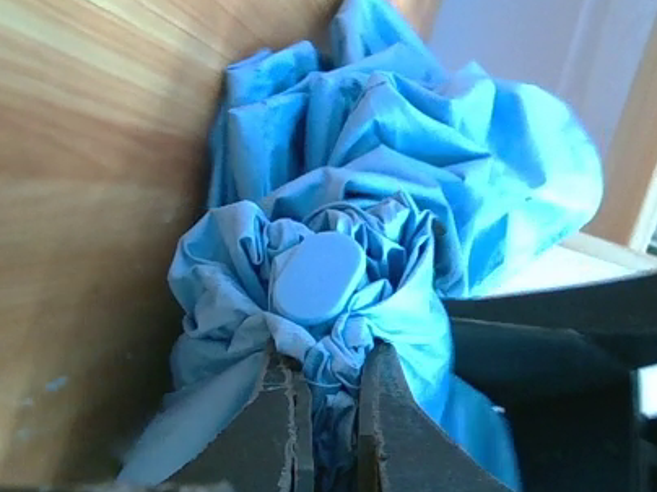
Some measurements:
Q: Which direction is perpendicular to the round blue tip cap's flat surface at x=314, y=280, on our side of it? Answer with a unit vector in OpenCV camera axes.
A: x=-0.12, y=-0.61, z=-0.78
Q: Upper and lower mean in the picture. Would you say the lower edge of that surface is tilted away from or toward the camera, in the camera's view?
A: toward the camera
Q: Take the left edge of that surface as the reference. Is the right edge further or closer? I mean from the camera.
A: closer
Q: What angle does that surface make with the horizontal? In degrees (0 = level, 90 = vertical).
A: 79 deg
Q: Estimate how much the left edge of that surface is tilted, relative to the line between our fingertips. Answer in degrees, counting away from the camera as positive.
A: 7
